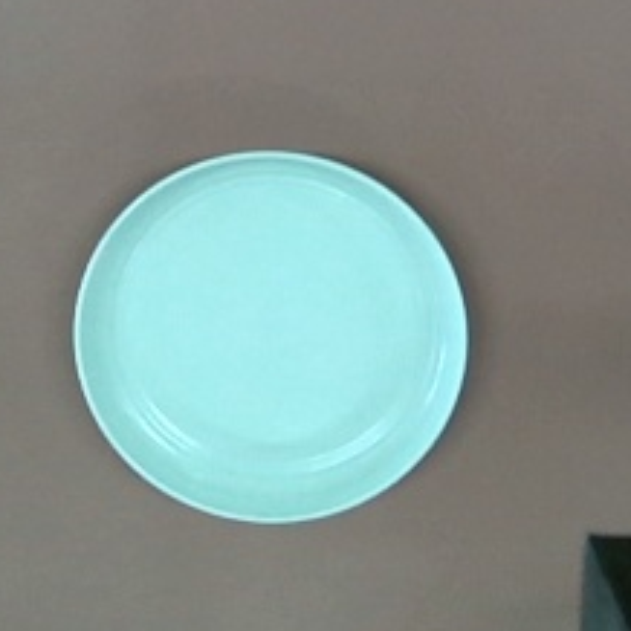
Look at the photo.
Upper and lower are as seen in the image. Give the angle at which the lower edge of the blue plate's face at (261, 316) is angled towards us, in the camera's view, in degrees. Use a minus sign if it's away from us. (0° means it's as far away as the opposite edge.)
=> -20
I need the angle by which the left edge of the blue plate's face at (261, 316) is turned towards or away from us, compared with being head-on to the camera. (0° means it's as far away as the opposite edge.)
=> Away by 5 degrees
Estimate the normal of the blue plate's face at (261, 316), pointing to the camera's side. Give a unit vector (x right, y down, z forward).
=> (-0.04, 0.34, -0.94)
